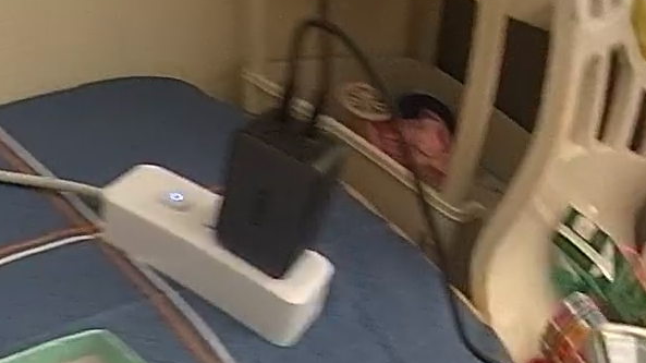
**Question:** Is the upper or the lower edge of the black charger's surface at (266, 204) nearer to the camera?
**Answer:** upper

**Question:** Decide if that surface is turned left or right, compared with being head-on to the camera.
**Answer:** left

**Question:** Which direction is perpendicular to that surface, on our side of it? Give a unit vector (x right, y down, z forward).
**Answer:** (-0.29, 0.37, -0.88)

